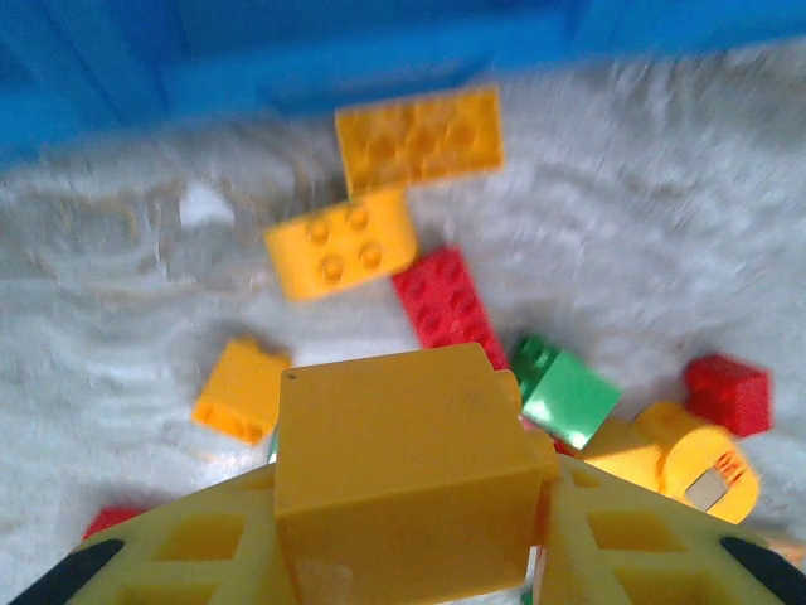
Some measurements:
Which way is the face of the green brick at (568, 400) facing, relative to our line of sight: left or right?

right

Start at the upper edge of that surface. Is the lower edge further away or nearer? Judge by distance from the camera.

further away

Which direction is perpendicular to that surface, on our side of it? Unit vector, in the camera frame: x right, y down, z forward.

(0.16, 0.18, -0.97)

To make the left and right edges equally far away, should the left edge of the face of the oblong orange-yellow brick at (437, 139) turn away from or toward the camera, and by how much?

turn it 10 deg away from the camera

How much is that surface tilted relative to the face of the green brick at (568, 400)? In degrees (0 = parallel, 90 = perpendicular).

3 deg

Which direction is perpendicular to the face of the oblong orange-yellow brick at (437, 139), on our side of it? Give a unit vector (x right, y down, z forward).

(0.11, 0.22, -0.97)

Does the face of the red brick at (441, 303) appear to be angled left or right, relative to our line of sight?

right

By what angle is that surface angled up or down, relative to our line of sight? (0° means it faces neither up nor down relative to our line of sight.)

11 deg down

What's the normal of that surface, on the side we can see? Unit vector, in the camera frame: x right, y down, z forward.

(0.13, 0.18, -0.97)

